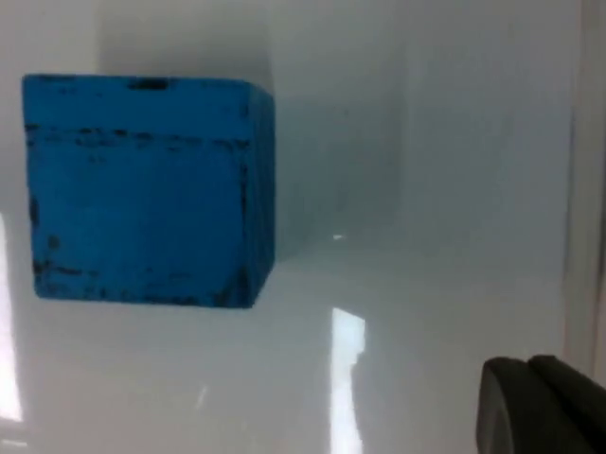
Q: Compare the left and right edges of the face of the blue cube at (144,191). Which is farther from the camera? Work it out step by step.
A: Normal (right, down, forward): [-0.09, 0.08, -0.99]
Result: left
